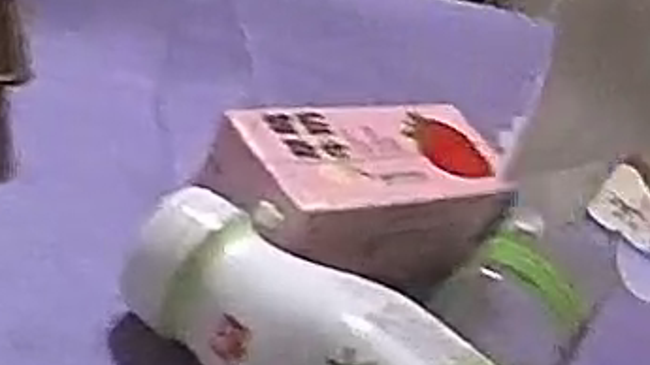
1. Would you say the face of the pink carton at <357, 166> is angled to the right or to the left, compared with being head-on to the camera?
right
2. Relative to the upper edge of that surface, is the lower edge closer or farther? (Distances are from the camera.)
closer
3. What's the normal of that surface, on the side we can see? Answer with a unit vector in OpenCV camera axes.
(0.43, -0.75, -0.50)
